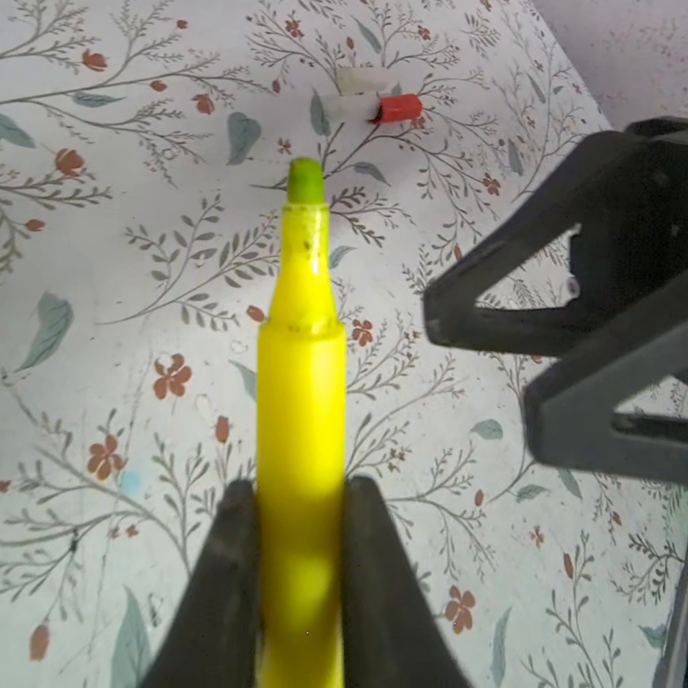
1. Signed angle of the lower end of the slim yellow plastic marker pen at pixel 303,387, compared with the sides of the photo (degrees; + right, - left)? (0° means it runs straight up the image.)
-1
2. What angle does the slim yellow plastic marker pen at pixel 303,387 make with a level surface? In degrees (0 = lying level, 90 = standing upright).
20 degrees.
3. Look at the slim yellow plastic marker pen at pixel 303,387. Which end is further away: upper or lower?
The lower end.
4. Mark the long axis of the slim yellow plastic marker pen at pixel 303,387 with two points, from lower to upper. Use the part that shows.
298,687 and 307,158
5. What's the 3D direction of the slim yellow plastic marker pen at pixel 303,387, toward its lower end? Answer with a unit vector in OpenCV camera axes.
(-0.01, 0.99, 0.14)
